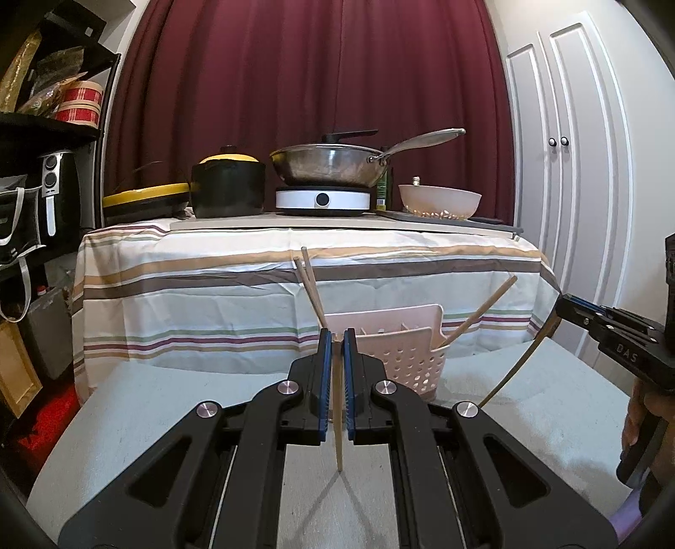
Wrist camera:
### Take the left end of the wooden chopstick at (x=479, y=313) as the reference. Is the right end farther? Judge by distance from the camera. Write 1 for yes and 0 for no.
0

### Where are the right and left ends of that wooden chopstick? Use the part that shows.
(x=515, y=275) and (x=439, y=348)

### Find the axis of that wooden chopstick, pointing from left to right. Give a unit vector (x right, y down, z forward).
x=0.57, y=-0.70, z=-0.42

